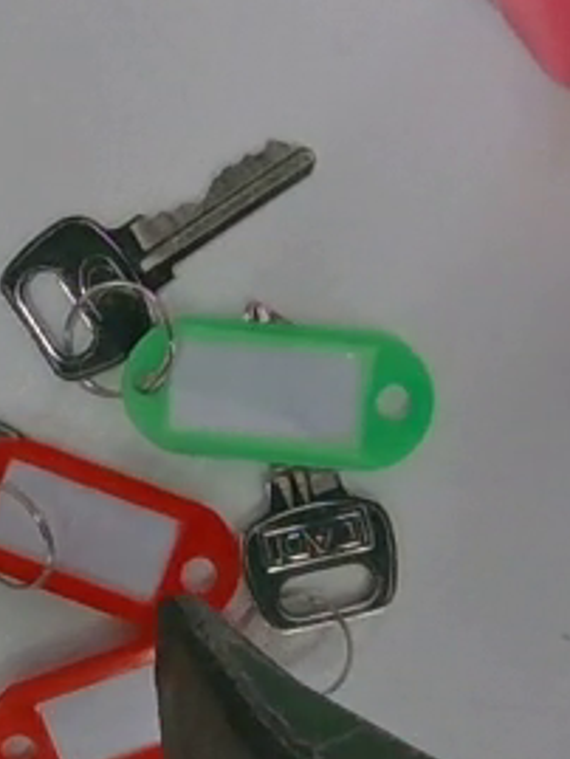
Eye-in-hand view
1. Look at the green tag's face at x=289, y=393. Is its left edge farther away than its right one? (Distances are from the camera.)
no
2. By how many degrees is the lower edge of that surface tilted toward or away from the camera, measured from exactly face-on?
4 deg away from the camera
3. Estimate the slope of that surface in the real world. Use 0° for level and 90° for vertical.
4 deg
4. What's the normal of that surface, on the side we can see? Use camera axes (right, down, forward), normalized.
[0.20, 0.05, -0.98]
